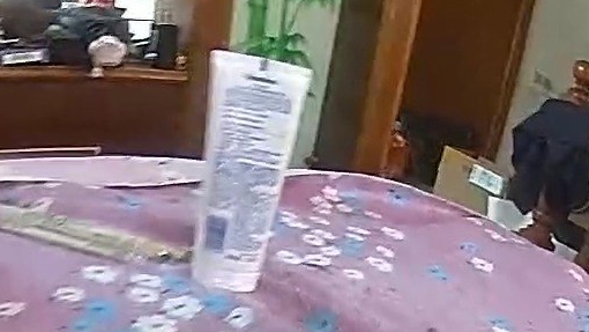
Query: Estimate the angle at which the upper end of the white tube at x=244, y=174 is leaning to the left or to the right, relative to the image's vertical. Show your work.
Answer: Ends: upper x=261, y=57; lower x=224, y=294
Result: 9° to the right
